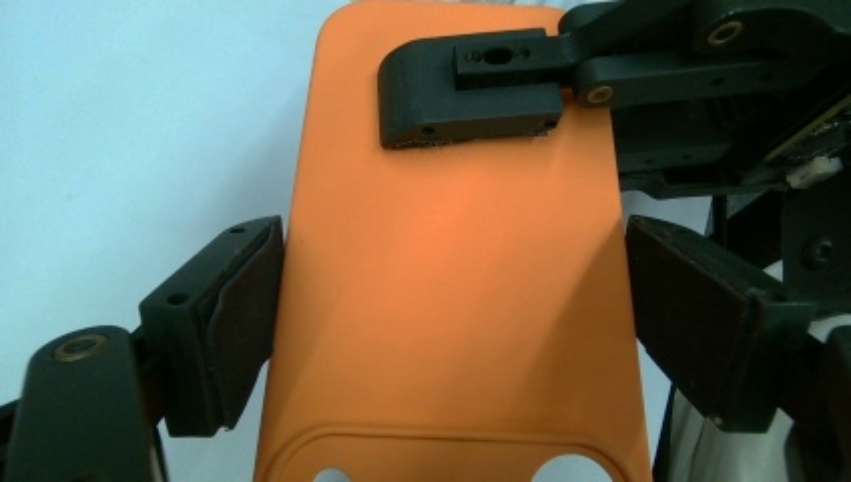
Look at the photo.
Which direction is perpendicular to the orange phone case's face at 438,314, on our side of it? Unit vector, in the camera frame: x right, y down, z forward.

[0.01, -0.32, -0.95]

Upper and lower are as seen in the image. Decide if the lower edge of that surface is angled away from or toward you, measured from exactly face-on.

toward

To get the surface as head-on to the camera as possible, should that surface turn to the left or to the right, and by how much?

turn it 2 degrees left

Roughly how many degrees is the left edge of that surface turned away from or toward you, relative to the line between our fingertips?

1 degree toward

